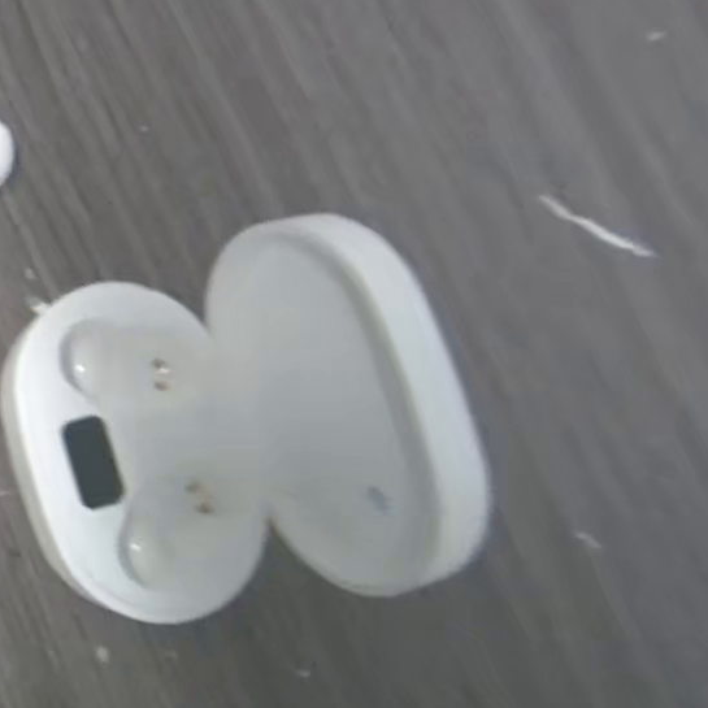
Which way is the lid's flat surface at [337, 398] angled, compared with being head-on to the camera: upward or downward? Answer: Downward.
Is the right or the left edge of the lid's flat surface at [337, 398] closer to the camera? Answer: The right edge.
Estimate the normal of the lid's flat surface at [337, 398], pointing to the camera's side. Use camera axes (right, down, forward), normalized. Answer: [-0.67, 0.19, -0.71]
